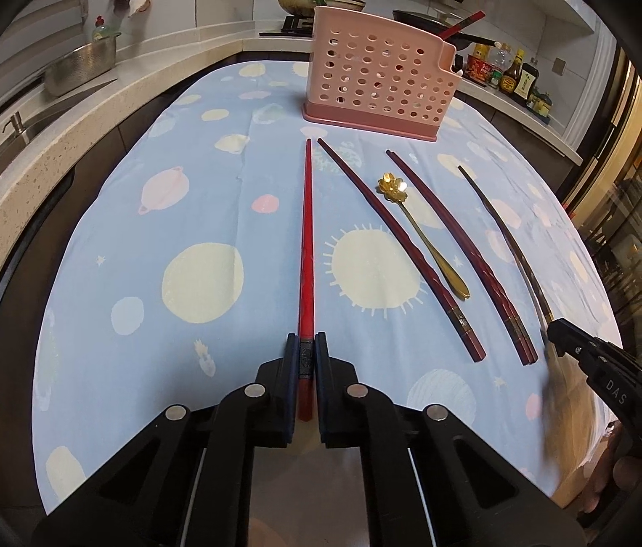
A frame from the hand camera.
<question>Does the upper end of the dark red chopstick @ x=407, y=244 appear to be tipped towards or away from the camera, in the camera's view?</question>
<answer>Away from the camera</answer>
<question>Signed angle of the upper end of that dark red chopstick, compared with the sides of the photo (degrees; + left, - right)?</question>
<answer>36</answer>
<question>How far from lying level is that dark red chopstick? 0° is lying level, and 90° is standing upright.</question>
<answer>0 deg</answer>
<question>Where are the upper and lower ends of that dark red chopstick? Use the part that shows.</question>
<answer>x=318, y=139 and x=480, y=360</answer>
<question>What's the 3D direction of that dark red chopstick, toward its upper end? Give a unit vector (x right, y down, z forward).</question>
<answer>x=-0.43, y=-0.79, z=0.43</answer>
